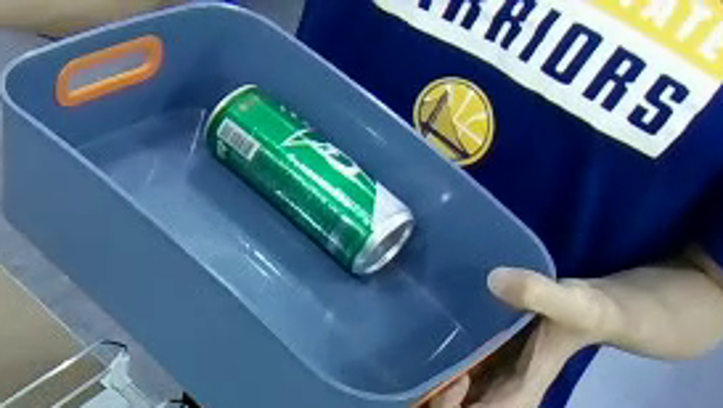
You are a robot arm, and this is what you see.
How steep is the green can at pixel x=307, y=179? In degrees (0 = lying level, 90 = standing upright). 2 degrees
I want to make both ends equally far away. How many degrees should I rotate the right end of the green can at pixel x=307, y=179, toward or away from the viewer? turn it 23 degrees away from the viewer
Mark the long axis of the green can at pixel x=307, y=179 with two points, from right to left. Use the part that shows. x=394, y=256 and x=217, y=106
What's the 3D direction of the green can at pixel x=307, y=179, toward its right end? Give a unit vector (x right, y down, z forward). (0.70, 0.63, -0.34)
